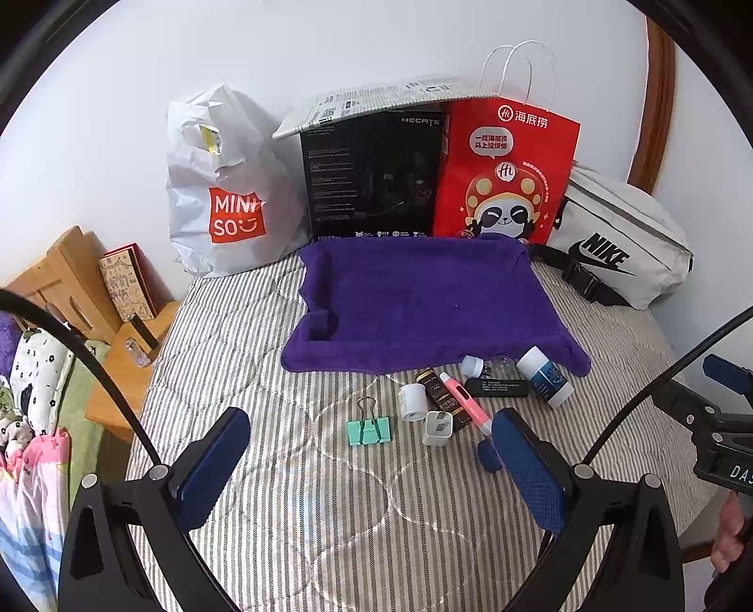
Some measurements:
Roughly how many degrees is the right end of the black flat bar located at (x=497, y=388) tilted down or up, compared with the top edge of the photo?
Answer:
3° down.
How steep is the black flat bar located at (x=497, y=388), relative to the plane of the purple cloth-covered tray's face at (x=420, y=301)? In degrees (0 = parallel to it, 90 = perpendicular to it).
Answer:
1°.
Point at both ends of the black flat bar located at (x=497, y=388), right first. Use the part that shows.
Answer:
(x=530, y=390) and (x=463, y=386)
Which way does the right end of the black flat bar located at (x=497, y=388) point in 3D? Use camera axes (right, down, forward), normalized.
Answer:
x=0.99, y=0.10, z=-0.06
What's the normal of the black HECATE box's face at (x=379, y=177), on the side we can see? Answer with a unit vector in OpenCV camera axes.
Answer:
x=0.06, y=0.71, z=-0.70
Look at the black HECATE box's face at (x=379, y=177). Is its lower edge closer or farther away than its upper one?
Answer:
Farther away.
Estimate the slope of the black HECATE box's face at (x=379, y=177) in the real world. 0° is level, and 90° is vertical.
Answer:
89°.
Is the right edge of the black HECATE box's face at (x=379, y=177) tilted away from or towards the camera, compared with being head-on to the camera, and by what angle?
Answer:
5° away.
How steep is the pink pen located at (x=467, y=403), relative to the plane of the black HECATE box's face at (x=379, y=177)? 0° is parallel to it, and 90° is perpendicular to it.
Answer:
62°.
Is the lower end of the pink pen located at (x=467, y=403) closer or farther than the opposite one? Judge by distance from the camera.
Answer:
Closer.
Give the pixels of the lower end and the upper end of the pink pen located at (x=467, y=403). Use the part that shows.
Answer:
(x=493, y=432) and (x=442, y=373)
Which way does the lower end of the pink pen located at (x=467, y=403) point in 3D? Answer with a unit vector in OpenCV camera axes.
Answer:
x=0.53, y=0.61, z=-0.59
